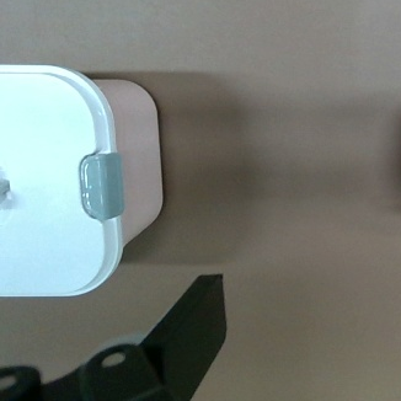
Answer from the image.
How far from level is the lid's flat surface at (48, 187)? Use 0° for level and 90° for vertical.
1°
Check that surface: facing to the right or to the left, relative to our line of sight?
Left
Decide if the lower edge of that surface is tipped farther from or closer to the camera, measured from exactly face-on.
Farther
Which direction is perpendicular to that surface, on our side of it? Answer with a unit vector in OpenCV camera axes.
[-0.41, 0.31, -0.86]
